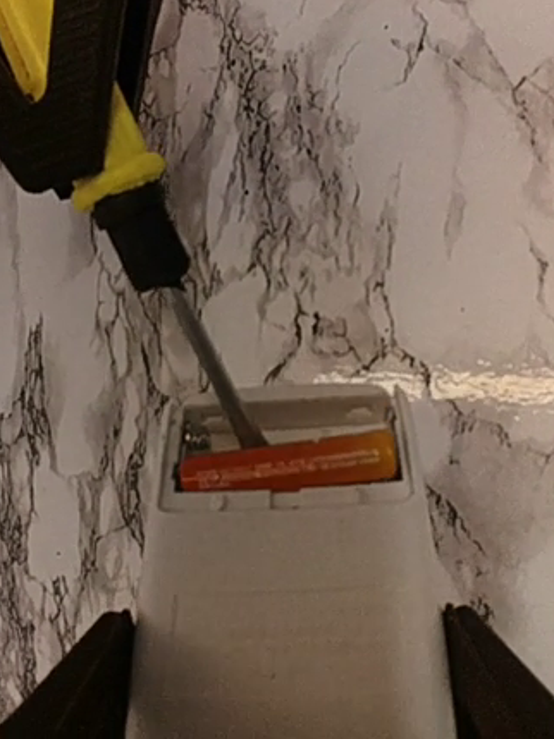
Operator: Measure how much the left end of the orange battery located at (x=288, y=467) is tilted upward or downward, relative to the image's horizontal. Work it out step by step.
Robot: Ends: left (x=179, y=477); right (x=396, y=454)
Result: Down by 6 degrees
